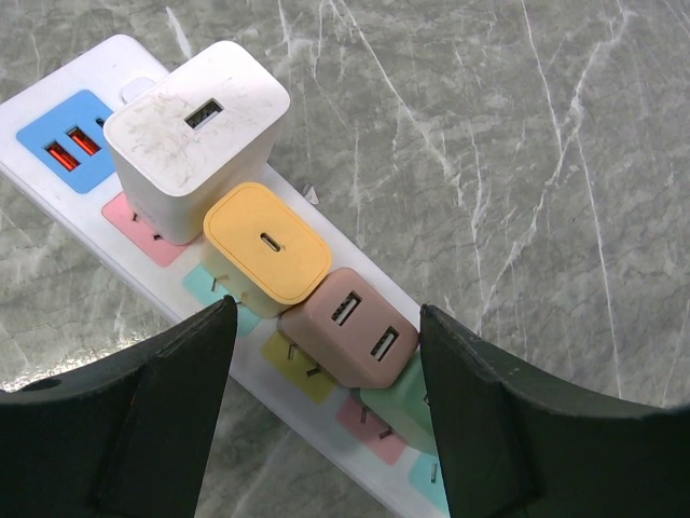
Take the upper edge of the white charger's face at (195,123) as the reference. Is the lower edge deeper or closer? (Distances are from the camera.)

Closer

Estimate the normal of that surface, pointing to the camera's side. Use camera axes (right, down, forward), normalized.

[0.35, -0.23, -0.91]

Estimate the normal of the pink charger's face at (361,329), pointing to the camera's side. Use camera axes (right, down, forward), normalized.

[0.32, -0.21, -0.92]

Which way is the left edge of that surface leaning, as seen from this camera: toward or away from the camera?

Toward the camera

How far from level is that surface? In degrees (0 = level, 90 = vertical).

2°

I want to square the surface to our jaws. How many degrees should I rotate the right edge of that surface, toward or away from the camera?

Turn it toward the camera by 19°

